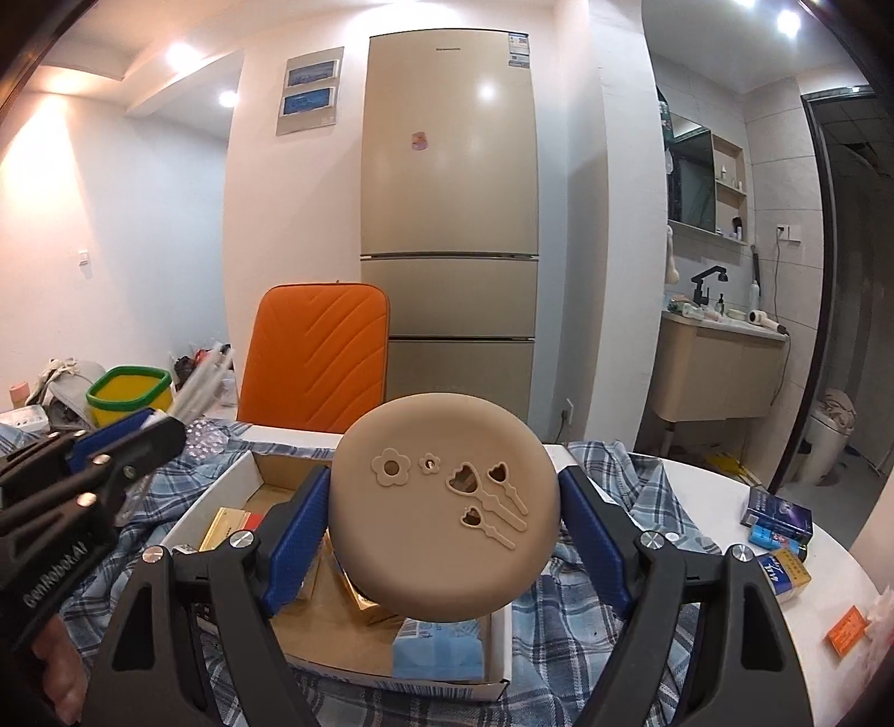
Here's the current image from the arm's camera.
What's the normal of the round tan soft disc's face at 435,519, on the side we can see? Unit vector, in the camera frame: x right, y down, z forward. x=0.02, y=-0.53, z=-0.85
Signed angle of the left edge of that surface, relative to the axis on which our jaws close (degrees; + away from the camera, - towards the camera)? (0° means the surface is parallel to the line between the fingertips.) -1
